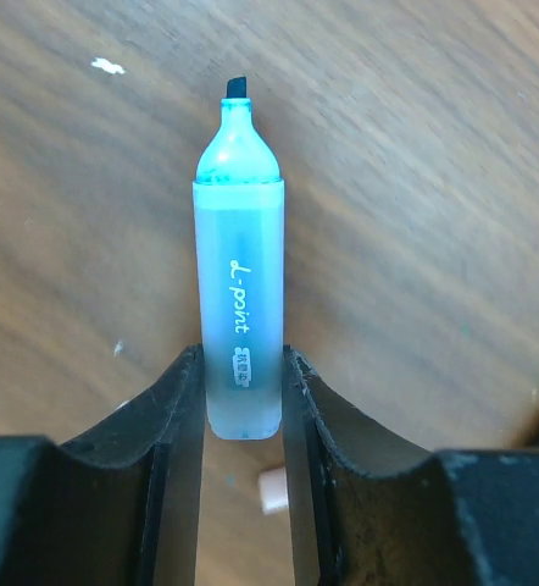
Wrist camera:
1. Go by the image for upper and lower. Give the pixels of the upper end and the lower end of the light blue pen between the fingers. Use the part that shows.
[233, 77] and [246, 439]
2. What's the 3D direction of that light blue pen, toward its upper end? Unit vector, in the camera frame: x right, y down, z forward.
x=-0.01, y=-0.93, z=-0.37
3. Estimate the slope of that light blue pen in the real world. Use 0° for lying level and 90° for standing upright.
4 degrees
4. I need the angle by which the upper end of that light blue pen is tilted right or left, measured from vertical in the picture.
2 degrees left
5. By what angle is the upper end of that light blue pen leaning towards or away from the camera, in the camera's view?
21 degrees towards
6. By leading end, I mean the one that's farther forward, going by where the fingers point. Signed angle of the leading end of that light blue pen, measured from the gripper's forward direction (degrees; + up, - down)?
62
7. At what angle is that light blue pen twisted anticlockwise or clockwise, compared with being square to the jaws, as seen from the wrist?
2 degrees anticlockwise
